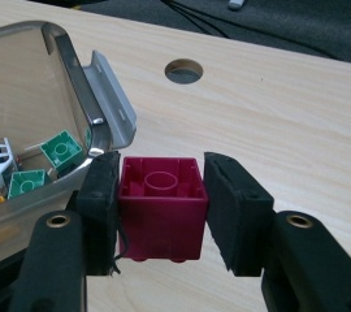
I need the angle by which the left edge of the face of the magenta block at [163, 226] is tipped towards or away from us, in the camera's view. 5 deg towards us
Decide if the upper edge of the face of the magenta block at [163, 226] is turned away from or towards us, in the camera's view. Towards us
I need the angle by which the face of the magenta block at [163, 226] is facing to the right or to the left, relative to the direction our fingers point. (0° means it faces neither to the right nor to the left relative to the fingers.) 1 deg to the left
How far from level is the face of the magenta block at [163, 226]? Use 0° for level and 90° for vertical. 56 deg
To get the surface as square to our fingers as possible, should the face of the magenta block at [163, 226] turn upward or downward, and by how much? Turn it 4 deg upward
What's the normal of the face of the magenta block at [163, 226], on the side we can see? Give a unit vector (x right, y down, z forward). [0.11, 0.38, -0.92]
